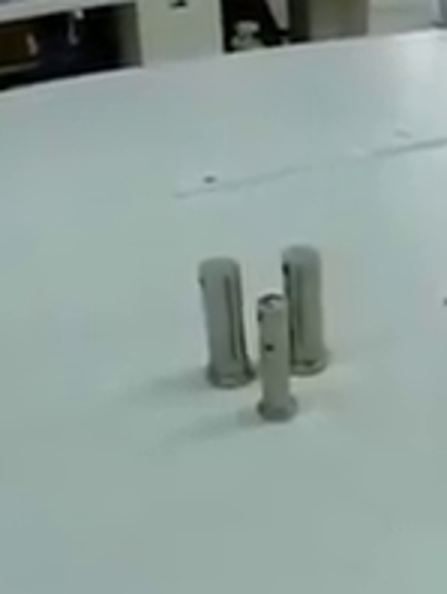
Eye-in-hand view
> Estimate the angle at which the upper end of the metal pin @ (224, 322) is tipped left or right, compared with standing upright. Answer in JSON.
{"direction": "none", "degrees": 0}
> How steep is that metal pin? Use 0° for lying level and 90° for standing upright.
89°
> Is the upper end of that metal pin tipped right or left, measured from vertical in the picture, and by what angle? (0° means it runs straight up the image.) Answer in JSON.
{"direction": "left", "degrees": 6}
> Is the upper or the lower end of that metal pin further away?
lower
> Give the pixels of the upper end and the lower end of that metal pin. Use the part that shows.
(217, 258) and (230, 386)
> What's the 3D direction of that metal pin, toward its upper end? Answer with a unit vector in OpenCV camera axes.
(-0.08, -0.86, -0.51)
